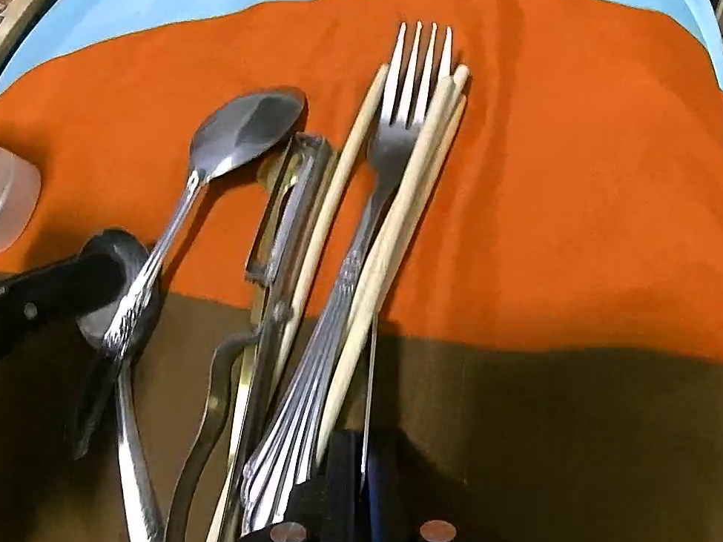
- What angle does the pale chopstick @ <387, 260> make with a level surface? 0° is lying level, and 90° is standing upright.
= 3°.
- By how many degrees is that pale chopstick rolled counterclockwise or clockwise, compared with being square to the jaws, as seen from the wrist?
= 23° clockwise.
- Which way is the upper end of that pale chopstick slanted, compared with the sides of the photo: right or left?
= Right.
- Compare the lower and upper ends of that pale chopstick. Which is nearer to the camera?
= Lower.
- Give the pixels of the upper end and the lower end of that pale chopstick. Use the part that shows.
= <462, 65> and <309, 457>
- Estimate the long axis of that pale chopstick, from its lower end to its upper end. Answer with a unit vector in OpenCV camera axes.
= (0.36, -0.89, 0.29)
